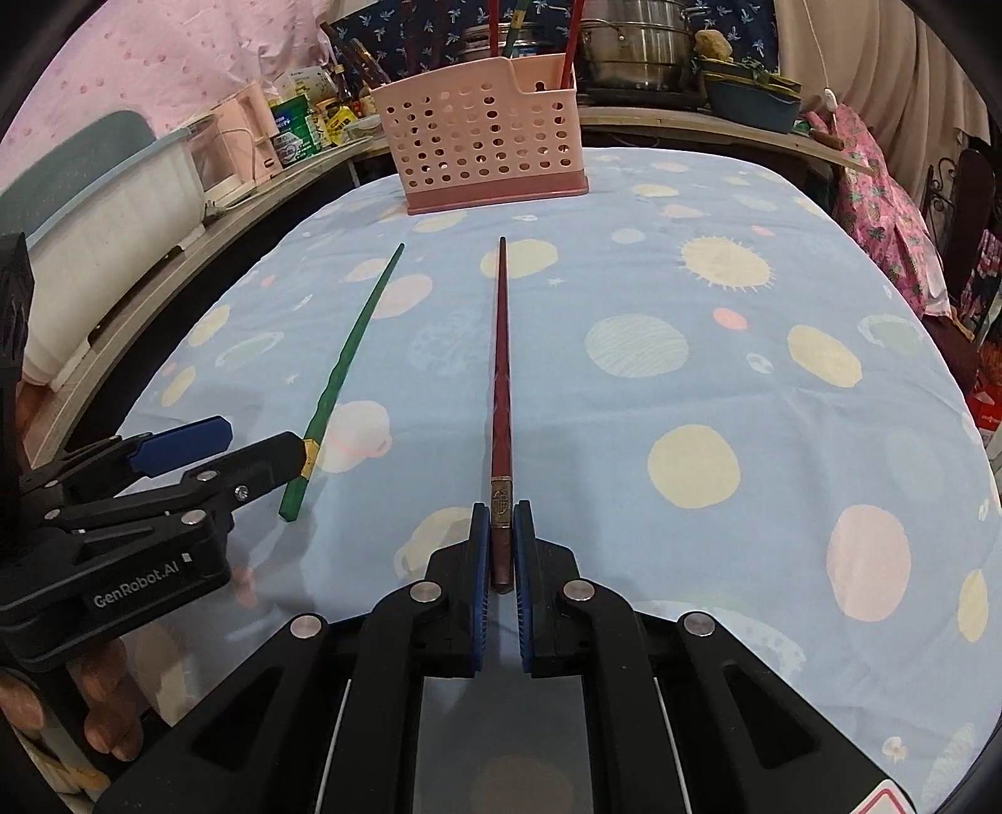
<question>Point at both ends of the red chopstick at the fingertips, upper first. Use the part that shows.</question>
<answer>502,236 and 501,592</answer>
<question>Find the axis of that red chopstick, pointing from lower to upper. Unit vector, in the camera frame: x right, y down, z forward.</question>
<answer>(0.00, -0.74, 0.67)</answer>
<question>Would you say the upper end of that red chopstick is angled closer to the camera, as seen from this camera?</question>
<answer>nope</answer>
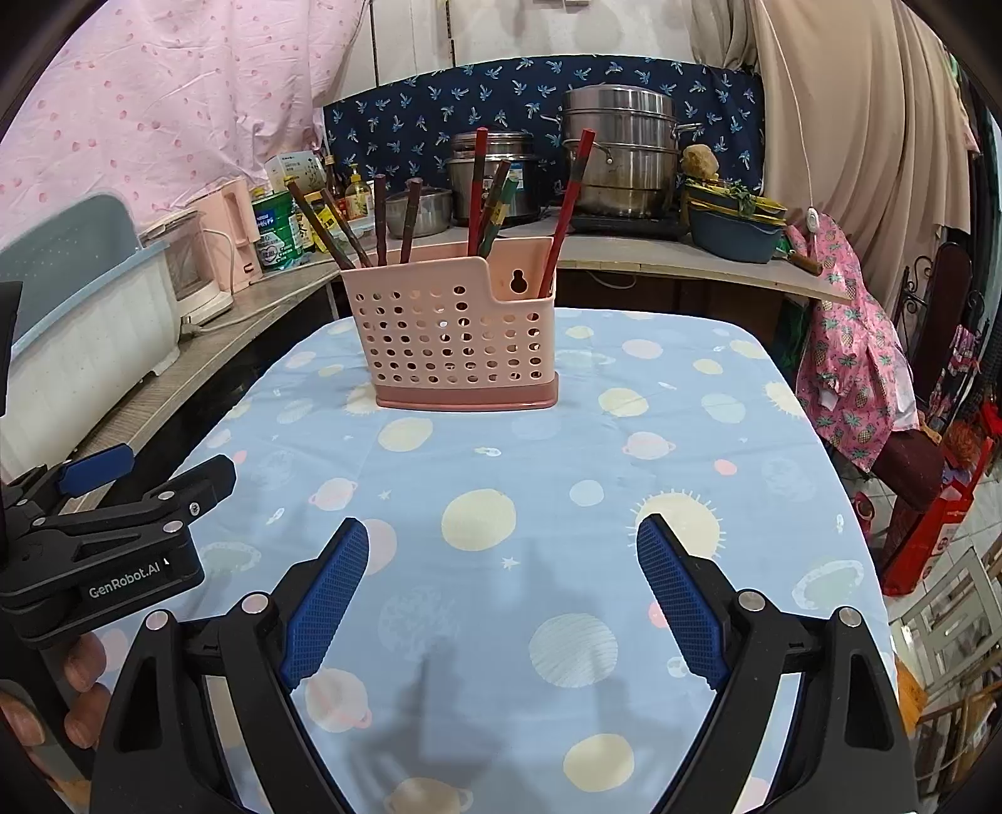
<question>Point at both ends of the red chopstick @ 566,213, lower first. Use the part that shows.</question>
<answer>541,298 and 590,129</answer>
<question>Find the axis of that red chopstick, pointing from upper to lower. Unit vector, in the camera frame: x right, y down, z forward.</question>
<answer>(-0.17, 0.65, 0.74)</answer>
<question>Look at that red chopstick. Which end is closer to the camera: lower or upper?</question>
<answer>upper</answer>
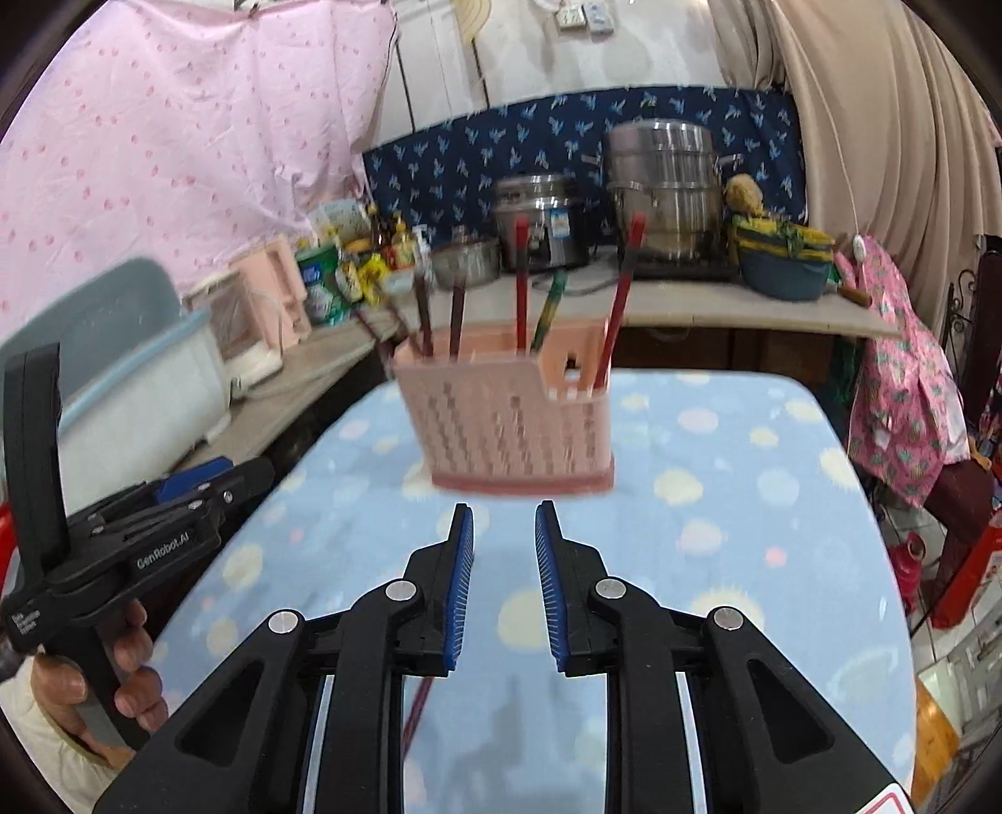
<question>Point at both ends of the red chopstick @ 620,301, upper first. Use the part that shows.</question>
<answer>640,213 and 596,390</answer>
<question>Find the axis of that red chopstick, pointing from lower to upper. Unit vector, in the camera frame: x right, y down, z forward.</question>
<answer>(0.04, -0.70, -0.71)</answer>
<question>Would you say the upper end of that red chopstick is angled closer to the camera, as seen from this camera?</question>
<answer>yep</answer>
